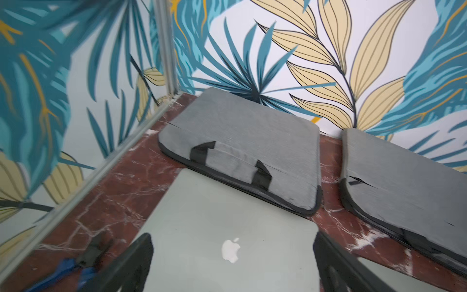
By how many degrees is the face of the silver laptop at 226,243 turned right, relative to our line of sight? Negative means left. 7
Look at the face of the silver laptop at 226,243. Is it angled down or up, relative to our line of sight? up
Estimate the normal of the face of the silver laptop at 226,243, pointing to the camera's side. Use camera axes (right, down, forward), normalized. (0.14, -0.69, -0.71)
